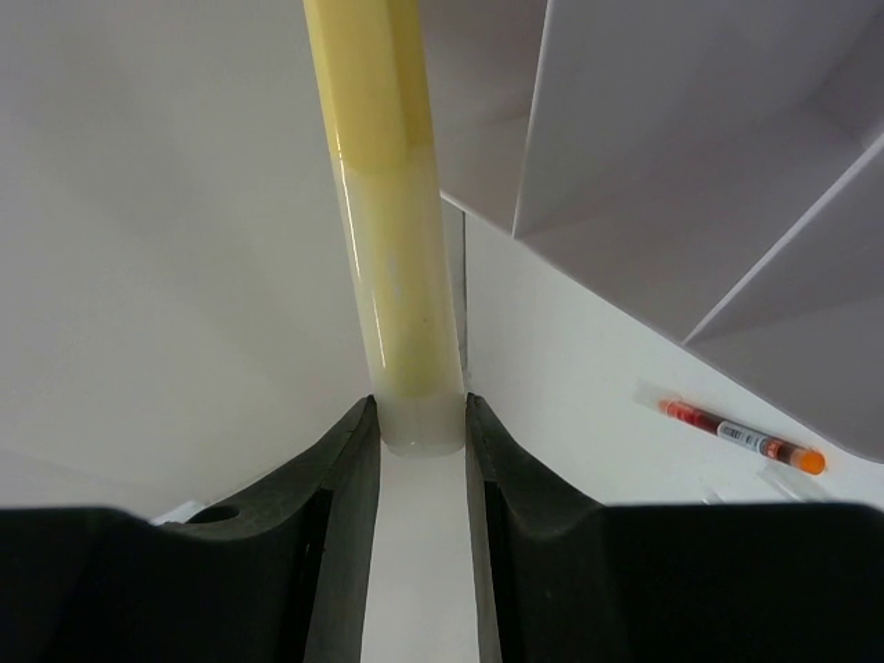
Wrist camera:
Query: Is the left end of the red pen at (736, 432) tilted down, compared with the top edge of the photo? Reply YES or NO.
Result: NO
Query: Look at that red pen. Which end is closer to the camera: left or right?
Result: right
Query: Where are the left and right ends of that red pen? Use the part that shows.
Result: (659, 403) and (824, 467)
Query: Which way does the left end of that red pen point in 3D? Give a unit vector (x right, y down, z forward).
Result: [-0.23, -0.11, 0.97]
